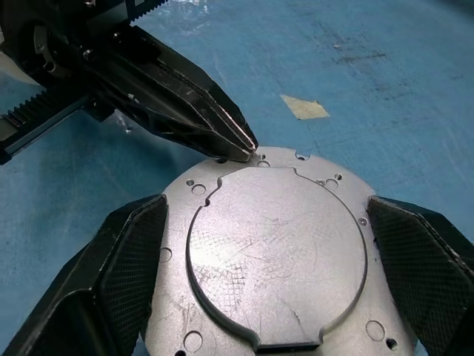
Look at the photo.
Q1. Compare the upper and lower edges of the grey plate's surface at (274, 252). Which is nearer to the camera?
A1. Lower

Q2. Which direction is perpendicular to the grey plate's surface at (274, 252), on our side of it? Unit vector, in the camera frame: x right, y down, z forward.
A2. x=0.04, y=-0.63, z=-0.77

